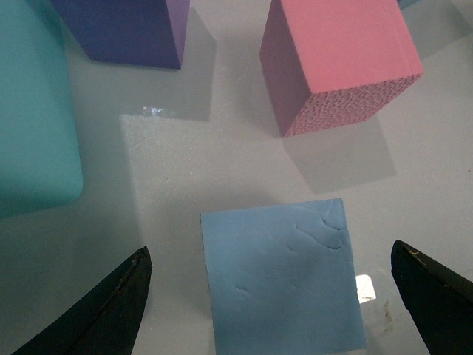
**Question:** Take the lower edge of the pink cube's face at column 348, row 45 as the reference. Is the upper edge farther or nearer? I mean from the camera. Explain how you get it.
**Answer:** Normal (right, down, forward): (0.06, -0.19, -0.98)
Result: farther

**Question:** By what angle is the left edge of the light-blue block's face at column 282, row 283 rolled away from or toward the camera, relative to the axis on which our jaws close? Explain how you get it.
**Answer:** Normal (right, down, forward): (0.05, -0.23, -0.97)
Line between the fingertips: (1.00, 0.02, 0.02)
Result: toward by 2°

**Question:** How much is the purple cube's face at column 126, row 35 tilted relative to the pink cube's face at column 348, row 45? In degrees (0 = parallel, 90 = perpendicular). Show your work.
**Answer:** Normal (right, down, forward): (-0.07, 0.98, -0.16)
Other normal: (0.06, -0.19, -0.98)
Result: 88°

